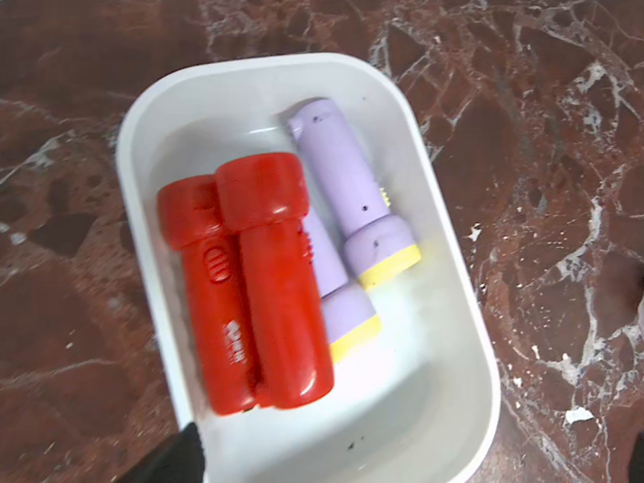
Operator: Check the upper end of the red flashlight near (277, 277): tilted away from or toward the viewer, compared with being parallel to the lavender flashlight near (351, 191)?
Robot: Toward the viewer
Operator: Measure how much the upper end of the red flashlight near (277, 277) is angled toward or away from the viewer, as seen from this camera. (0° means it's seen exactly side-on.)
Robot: 4° toward the viewer
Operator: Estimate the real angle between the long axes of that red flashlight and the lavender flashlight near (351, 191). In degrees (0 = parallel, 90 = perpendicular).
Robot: 20°
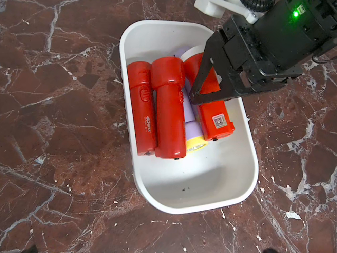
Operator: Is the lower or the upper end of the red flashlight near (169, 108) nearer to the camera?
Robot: The lower end
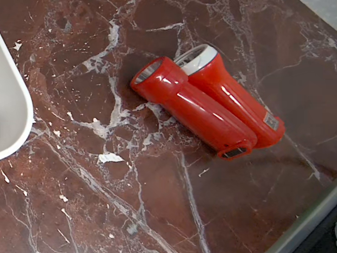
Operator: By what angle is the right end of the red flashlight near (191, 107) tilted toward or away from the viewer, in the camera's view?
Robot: 24° away from the viewer
